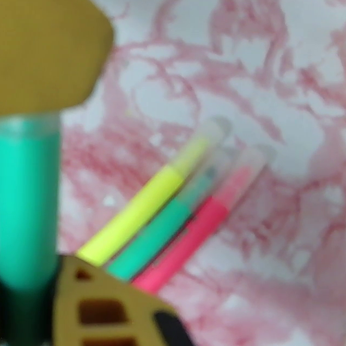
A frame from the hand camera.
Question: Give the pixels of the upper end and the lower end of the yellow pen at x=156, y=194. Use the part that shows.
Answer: x=221, y=118 and x=85, y=264

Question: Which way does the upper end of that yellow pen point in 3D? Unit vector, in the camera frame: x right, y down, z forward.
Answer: x=0.67, y=-0.73, z=0.16

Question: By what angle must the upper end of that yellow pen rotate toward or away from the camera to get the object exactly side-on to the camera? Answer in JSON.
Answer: {"turn": "toward", "degrees": 6}

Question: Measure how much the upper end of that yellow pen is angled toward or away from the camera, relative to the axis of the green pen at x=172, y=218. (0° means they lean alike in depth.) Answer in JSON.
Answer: {"direction": "away", "degrees": 1}

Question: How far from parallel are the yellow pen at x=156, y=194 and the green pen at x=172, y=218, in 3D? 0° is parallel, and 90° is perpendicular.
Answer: 2 deg

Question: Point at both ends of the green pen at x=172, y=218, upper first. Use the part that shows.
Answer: x=226, y=154 and x=113, y=277

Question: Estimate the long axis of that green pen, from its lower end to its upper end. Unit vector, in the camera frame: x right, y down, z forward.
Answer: x=0.66, y=-0.74, z=0.14

